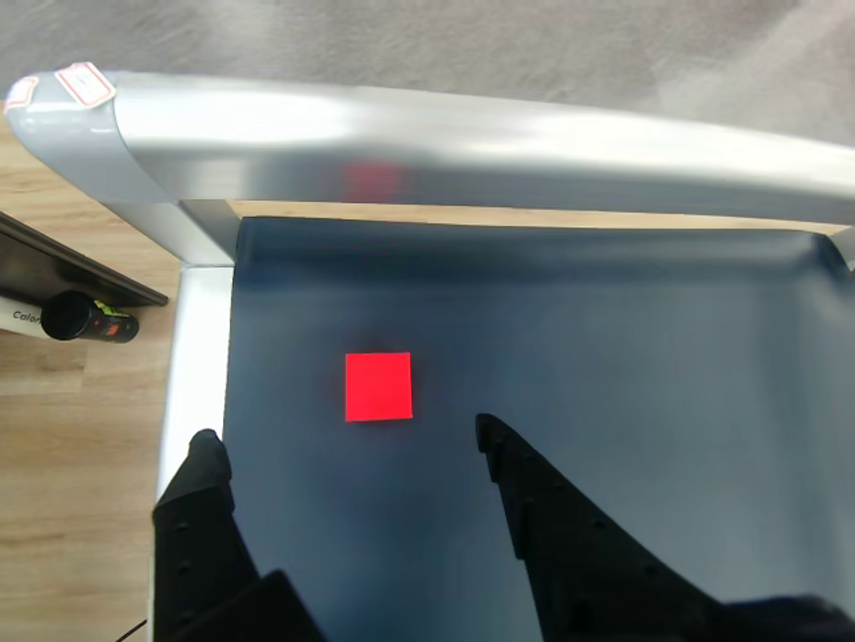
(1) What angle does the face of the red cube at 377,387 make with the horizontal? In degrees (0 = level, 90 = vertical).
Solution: 1 degree
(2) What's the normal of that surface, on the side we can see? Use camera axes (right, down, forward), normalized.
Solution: (0.15, -0.21, -0.97)
